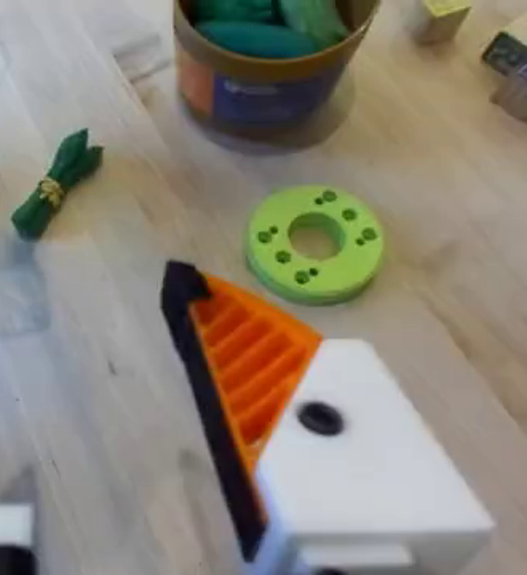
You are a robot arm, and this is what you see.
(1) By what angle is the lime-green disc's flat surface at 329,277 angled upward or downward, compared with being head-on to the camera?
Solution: 28 degrees up
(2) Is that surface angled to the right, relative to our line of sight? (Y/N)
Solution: Y
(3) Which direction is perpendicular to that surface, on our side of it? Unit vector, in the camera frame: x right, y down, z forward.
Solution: [0.18, -0.43, -0.88]
